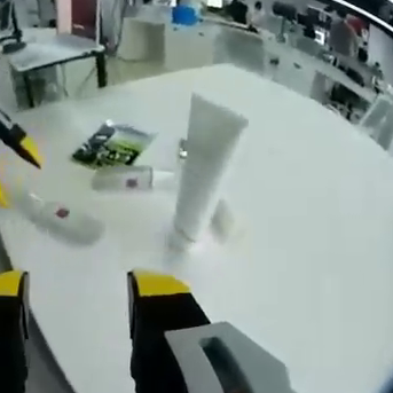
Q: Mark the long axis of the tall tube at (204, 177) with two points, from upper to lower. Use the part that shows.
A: (220, 98) and (179, 253)
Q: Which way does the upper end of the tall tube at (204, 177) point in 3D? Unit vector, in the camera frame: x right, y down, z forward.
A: [0.22, -0.76, -0.62]
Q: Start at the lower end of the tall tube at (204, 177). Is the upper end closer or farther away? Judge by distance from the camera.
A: Closer.
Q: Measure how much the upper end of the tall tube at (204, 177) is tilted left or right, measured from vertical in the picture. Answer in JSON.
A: {"direction": "right", "degrees": 15}
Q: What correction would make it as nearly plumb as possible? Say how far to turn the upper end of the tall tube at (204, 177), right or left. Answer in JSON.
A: {"turn": "right", "degrees": 1}
